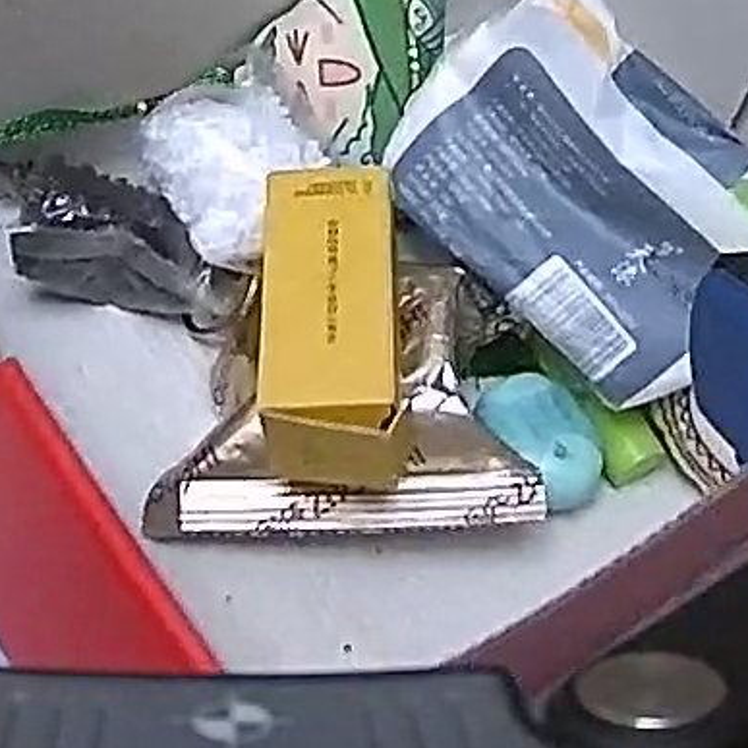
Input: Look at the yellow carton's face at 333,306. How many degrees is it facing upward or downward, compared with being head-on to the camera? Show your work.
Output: Normal (right, down, forward): (-0.07, -0.52, -0.85)
Result: upward by 34°
